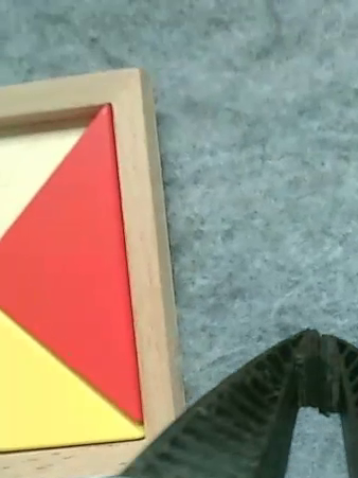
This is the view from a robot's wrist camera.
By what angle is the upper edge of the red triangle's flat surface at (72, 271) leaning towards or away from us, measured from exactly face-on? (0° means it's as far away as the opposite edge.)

2° away.

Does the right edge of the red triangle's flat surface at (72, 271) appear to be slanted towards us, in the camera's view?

Yes.

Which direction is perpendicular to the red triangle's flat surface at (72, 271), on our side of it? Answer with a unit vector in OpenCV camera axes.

x=-0.39, y=-0.10, z=-0.92

